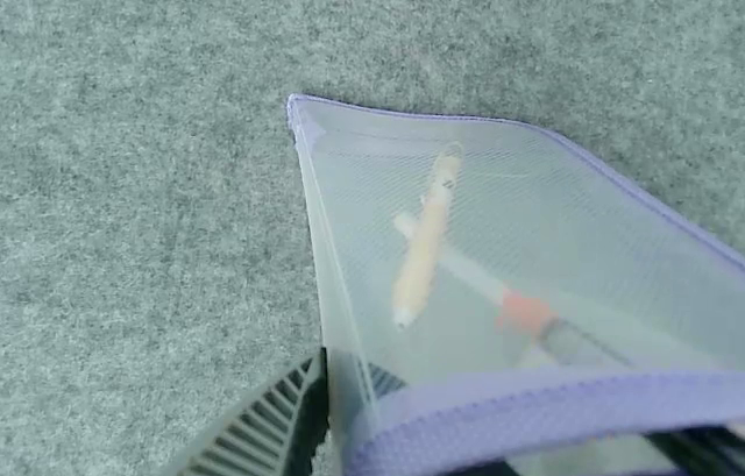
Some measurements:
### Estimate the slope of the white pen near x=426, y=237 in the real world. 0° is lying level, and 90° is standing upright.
4 degrees

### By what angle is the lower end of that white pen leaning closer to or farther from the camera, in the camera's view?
closer by 12 degrees

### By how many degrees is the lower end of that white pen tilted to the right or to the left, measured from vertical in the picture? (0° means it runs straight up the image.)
left by 16 degrees

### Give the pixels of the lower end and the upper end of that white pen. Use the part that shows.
x=400, y=328 and x=454, y=142

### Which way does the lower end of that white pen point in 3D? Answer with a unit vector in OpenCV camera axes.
(-0.28, 0.94, -0.18)

